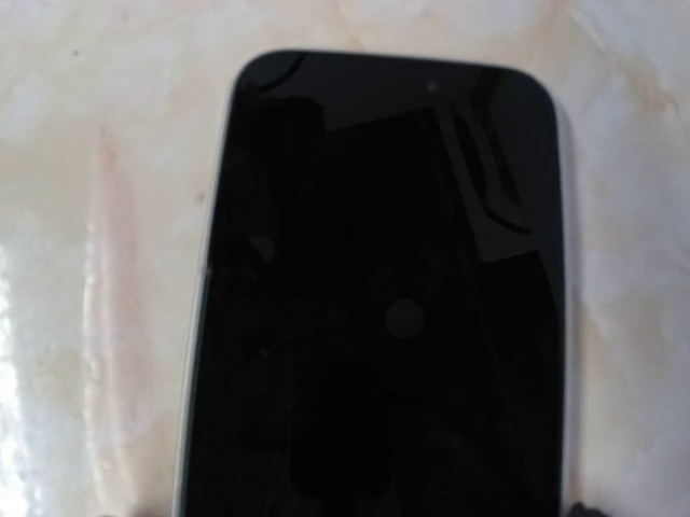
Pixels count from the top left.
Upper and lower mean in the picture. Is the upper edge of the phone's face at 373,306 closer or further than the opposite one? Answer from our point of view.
further

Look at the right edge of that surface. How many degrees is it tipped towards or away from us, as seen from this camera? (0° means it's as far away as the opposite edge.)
away from us by 5°

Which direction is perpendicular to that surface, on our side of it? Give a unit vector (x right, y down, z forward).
x=0.03, y=-0.26, z=-0.96

